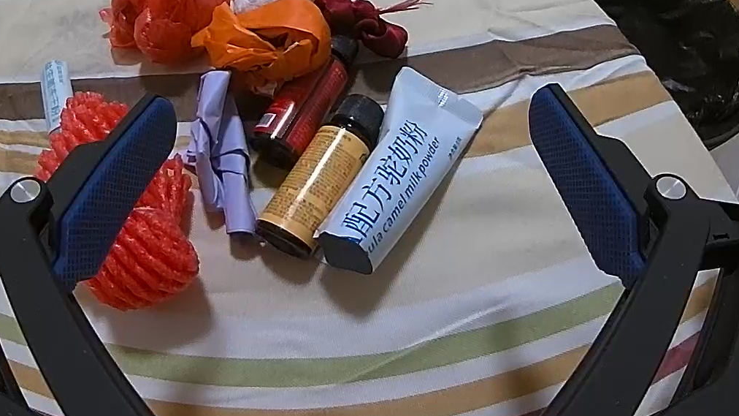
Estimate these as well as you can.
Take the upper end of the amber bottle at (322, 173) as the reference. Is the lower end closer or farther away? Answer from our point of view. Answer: closer
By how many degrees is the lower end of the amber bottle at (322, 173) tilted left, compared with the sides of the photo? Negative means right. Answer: 33
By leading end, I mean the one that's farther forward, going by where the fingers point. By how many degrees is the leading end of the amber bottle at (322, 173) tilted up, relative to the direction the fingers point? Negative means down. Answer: 20
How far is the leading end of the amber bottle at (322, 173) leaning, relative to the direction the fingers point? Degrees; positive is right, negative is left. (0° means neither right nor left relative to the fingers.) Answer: 28
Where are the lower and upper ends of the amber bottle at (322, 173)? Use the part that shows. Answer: (274, 247) and (369, 97)
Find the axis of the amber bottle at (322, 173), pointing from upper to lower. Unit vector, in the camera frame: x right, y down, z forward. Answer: [-0.42, 0.82, -0.40]
